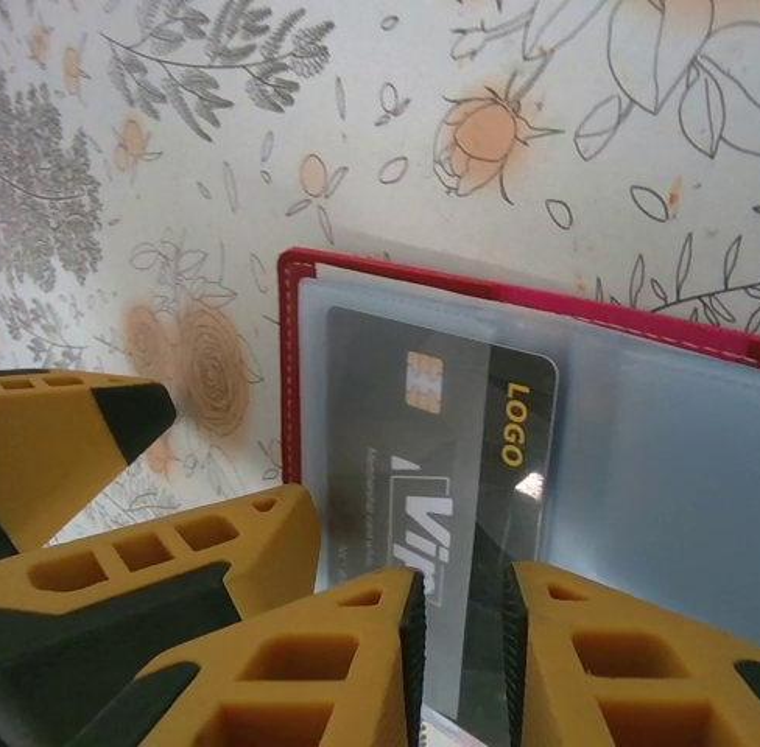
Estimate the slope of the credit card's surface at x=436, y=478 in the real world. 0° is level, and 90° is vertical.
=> 1 deg
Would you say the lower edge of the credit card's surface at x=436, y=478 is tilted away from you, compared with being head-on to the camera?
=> yes
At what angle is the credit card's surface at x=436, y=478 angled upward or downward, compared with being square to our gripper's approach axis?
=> upward by 13 deg
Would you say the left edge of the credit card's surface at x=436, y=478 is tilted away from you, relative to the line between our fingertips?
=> yes
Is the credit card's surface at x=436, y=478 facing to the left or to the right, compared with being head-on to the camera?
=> to the left
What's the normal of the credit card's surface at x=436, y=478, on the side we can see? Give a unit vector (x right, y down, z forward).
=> x=-0.71, y=0.19, z=-0.68
